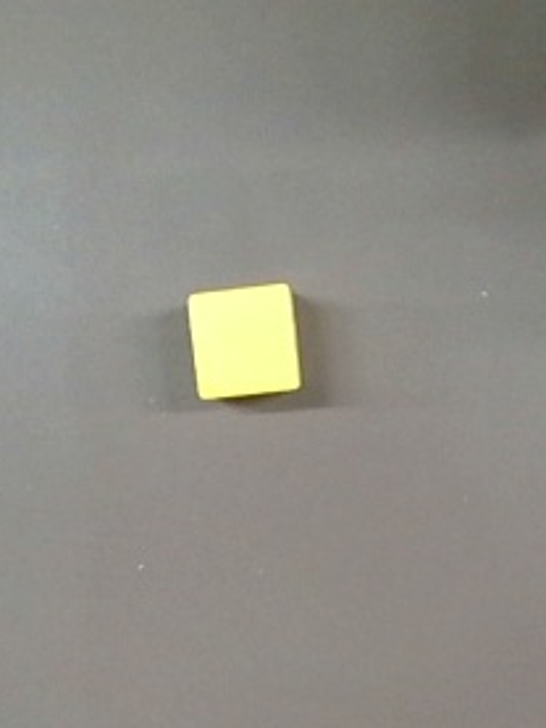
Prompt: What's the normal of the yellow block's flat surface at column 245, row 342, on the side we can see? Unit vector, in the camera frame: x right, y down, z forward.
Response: x=-0.02, y=-0.14, z=-0.99

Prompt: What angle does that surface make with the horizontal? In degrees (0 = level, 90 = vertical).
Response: 8°

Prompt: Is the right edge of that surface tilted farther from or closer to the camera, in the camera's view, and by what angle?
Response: 3° closer to the camera

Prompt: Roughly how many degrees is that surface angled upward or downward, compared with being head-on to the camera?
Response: 9° upward

